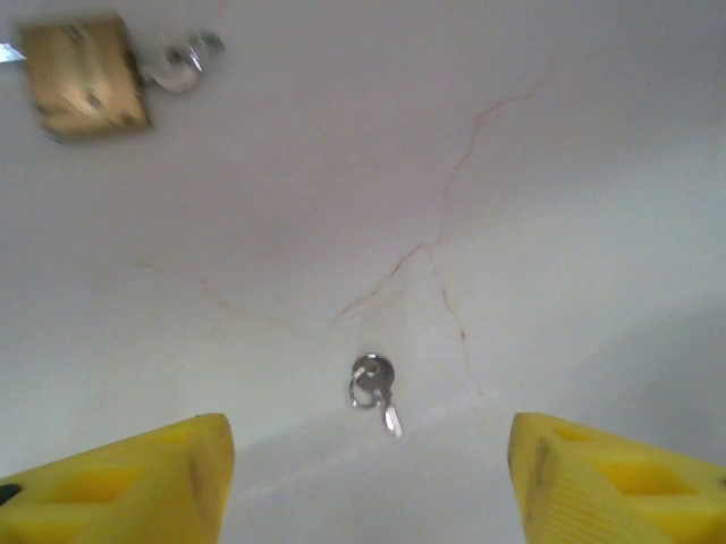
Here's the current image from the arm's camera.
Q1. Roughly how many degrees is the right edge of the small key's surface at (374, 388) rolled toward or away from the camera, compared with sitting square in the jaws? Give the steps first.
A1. Normal (right, down, forward): [0.22, 0.07, -0.97]
Line between the fingertips: [1.00, -0.02, -0.02]
Result: 14 degrees away

